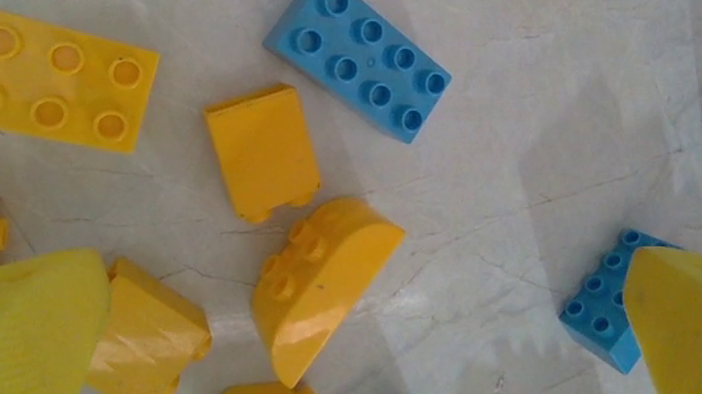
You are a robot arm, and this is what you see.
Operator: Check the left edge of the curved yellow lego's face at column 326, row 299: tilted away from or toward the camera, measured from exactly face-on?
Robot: toward the camera
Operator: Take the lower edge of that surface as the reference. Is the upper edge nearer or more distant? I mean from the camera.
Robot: nearer
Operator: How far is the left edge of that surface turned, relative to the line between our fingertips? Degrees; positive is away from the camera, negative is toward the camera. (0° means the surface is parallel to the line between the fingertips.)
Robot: -23
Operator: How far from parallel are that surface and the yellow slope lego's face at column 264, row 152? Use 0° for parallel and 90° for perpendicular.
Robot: 1°
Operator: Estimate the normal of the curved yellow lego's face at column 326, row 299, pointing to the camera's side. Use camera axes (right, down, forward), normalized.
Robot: [0.38, 0.28, -0.88]
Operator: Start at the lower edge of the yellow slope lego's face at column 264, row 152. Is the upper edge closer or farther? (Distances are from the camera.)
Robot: closer
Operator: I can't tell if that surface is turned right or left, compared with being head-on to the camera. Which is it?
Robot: right
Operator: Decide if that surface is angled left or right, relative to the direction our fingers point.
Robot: right
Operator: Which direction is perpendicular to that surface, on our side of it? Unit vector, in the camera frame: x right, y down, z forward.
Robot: [0.37, 0.29, -0.88]
